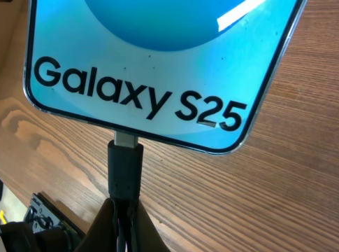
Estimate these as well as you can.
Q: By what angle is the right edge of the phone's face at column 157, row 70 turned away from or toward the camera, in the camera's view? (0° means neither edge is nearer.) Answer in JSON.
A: {"direction": "none", "degrees": 0}
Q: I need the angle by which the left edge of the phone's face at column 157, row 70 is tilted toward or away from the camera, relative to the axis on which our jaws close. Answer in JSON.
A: {"direction": "away", "degrees": 8}
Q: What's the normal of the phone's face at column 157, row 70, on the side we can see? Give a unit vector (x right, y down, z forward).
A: (0.05, 0.20, -0.98)
